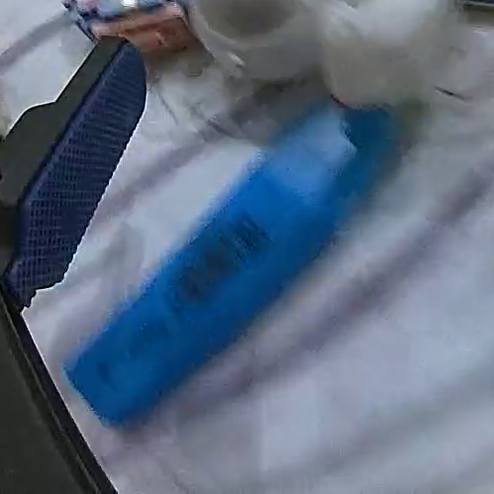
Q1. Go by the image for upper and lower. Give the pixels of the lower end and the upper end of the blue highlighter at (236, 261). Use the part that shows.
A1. (87, 407) and (377, 100)

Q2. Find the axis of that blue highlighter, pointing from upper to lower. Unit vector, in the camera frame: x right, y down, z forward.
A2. (-0.66, 0.75, 0.05)

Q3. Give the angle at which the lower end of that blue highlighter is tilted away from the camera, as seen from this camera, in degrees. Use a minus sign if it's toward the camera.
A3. 5

